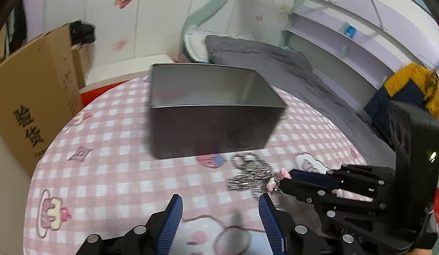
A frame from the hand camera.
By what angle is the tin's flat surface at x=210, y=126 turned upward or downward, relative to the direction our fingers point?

38° down

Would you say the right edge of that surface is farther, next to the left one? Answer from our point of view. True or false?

true

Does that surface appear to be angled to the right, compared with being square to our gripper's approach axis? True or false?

true

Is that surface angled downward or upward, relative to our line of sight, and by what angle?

44° down

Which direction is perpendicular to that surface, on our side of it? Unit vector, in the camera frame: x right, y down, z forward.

(0.28, 0.68, -0.68)

